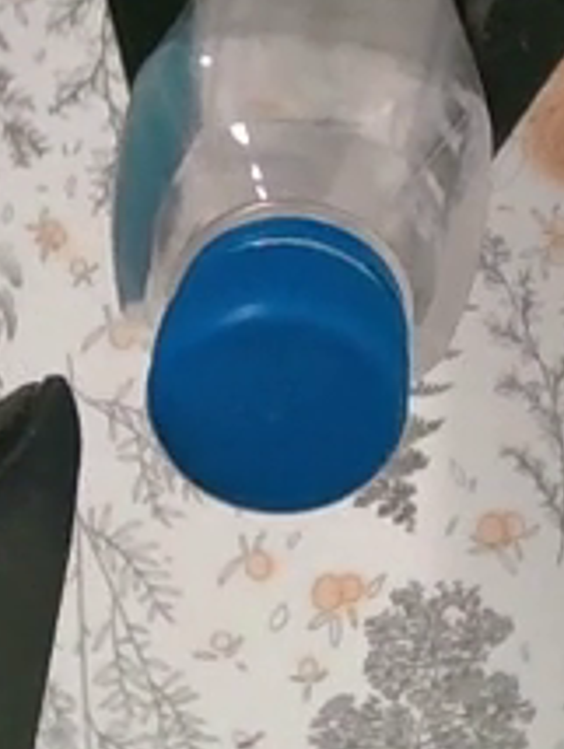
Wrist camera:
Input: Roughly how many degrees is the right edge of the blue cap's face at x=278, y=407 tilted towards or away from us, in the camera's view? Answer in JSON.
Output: {"direction": "towards", "degrees": 3}
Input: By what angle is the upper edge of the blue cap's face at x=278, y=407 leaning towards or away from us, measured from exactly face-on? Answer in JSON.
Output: {"direction": "towards", "degrees": 28}
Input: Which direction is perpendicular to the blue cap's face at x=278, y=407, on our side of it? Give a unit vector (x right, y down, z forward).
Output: (-0.04, 0.44, -0.90)
